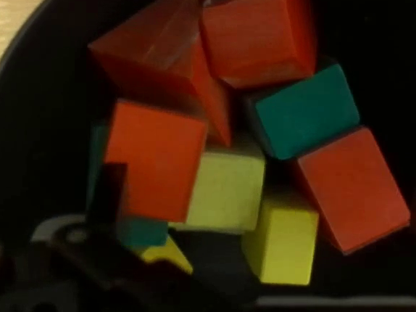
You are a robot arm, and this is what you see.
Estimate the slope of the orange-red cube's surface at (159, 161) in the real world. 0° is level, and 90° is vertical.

8°.

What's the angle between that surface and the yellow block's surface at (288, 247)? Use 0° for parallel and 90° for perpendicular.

12°.

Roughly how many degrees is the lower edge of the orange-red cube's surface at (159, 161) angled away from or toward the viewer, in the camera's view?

6° away from the viewer.

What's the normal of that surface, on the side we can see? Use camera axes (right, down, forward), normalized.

(0.22, 0.10, -0.97)

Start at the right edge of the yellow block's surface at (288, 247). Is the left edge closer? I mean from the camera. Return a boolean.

True

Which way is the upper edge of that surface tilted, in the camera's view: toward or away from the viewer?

Toward the viewer.

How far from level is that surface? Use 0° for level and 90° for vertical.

5°.

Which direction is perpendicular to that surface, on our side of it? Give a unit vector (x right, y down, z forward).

(0.10, 0.28, -0.95)

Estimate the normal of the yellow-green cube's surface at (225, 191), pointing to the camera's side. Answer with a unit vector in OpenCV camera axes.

(0.16, 0.25, -0.96)

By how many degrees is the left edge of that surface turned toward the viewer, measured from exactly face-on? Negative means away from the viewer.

11

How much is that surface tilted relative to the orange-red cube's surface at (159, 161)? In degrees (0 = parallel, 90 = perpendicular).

9°.

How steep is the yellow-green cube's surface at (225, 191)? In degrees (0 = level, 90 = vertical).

4°.

